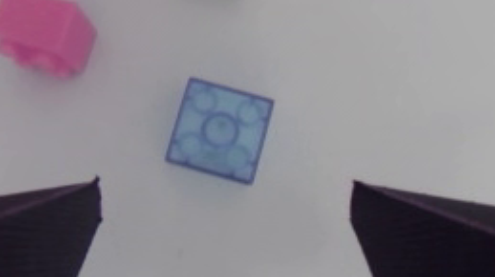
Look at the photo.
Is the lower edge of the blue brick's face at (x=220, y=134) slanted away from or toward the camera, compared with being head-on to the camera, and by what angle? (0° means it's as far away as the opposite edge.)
toward the camera by 4°
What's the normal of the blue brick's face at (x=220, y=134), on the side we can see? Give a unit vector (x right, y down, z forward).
(0.05, -0.07, -1.00)
